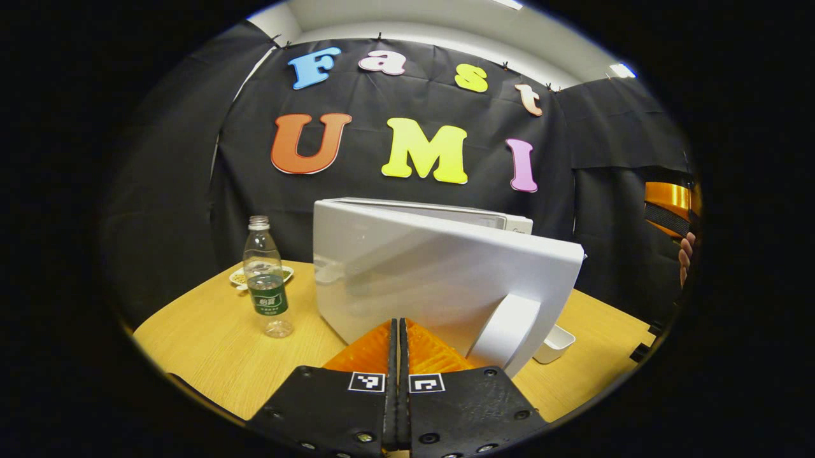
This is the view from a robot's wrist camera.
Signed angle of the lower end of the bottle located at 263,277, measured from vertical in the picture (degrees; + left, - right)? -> -11
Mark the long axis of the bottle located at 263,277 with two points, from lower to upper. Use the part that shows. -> 280,337 and 257,215
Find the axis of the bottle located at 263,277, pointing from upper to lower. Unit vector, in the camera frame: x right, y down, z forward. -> (0.02, 1.00, 0.04)
